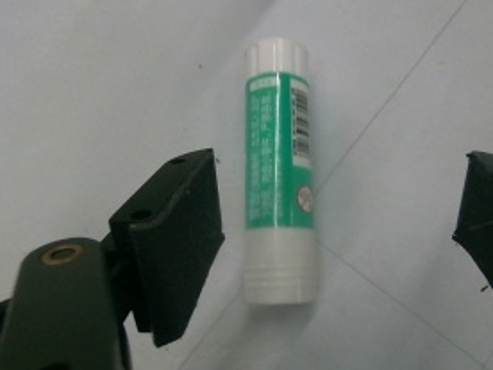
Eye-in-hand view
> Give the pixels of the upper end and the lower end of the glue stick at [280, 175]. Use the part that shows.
[276, 38] and [284, 304]
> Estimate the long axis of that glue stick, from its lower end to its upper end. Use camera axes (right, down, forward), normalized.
[-0.01, -0.97, 0.23]
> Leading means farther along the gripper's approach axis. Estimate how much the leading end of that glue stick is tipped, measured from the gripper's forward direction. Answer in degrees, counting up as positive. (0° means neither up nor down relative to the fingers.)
64
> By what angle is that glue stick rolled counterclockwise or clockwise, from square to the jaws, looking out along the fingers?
3° counterclockwise.
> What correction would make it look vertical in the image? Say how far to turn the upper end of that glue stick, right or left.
Turn it 2° right.
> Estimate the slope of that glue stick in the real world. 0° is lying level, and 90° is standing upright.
0°.
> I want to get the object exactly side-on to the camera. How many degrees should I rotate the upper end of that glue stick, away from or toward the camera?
Turn it 16° toward the camera.
